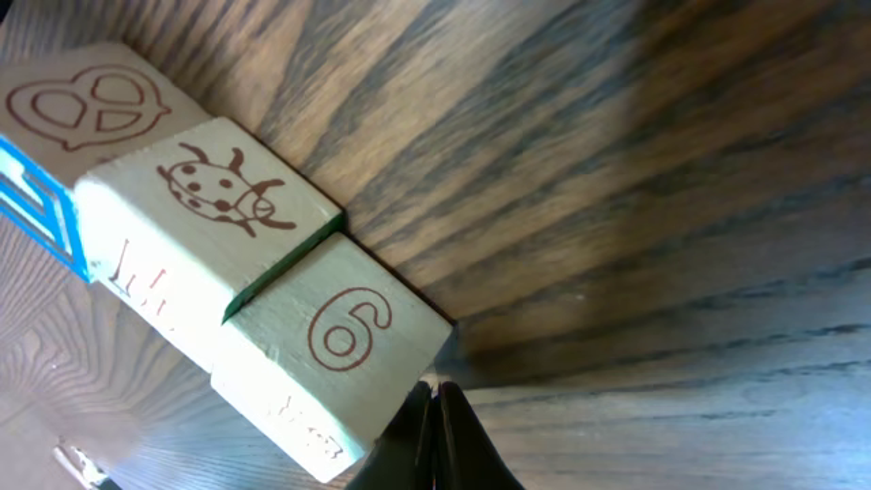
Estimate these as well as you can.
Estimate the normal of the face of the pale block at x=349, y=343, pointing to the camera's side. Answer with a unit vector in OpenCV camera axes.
[0.39, -0.47, -0.79]

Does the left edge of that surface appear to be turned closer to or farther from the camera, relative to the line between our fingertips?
closer

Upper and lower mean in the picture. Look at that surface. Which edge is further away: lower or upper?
upper

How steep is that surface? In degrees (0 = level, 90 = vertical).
82°

